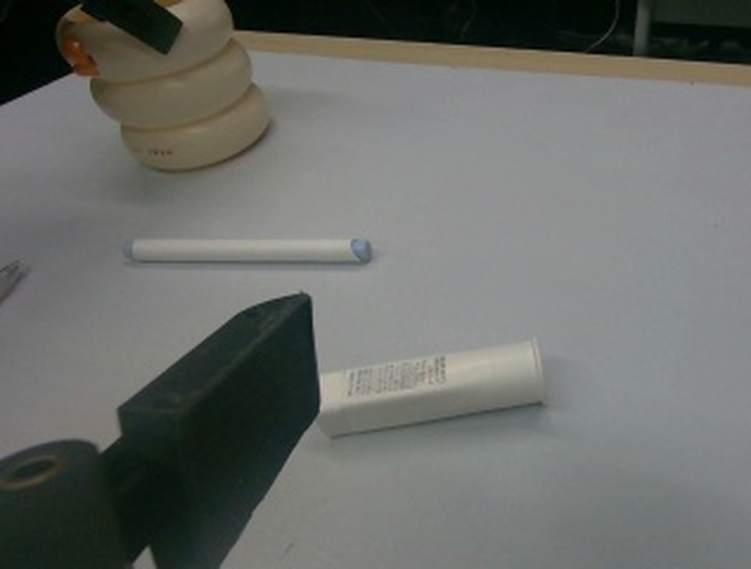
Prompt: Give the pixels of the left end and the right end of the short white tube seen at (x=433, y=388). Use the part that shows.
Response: (x=317, y=407) and (x=543, y=371)

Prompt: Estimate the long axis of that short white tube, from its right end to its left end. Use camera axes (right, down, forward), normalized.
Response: [-0.96, 0.16, 0.24]

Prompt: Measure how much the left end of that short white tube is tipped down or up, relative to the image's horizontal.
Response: 9 deg down.

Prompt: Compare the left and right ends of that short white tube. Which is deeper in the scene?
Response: Left.

